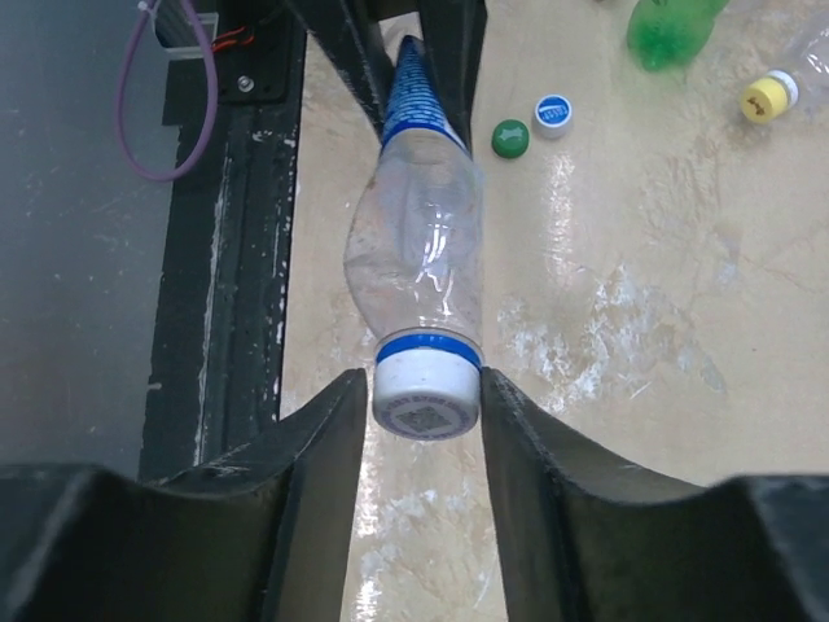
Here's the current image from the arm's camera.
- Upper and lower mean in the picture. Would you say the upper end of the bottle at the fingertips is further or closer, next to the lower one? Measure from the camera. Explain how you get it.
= Ends: upper (413, 36); lower (423, 439)
Axis, lower to upper (right, down, forward): x=-0.02, y=-0.87, z=0.48
Result: Further
